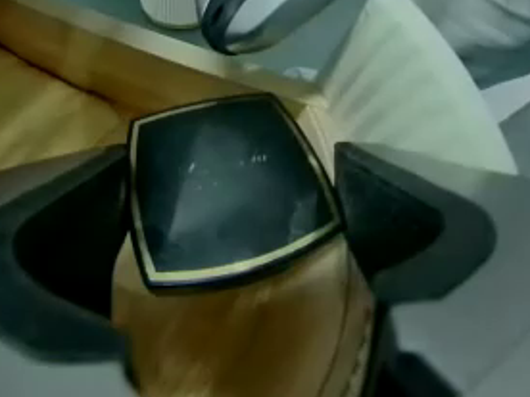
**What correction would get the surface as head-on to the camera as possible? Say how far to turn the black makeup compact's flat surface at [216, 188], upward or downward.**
turn it down by 20 degrees

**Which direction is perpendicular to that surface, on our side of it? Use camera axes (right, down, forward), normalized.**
[0.04, -0.31, -0.95]

